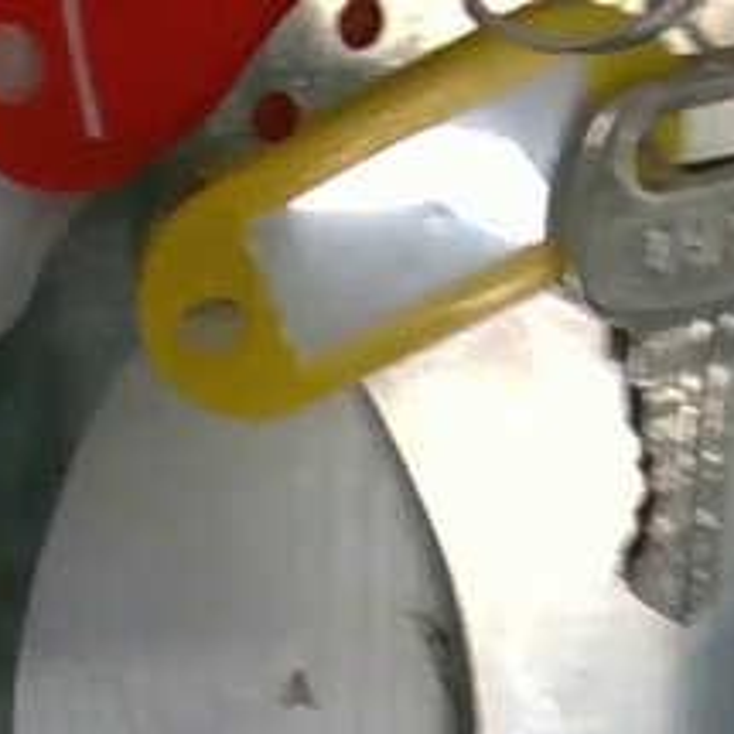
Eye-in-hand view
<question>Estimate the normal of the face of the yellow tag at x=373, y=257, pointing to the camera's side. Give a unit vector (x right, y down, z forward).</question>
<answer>(0.26, 0.33, -0.91)</answer>
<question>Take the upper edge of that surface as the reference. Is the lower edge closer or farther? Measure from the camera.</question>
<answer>farther</answer>
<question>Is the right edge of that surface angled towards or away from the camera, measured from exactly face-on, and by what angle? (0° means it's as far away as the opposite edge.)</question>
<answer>away by 16°</answer>
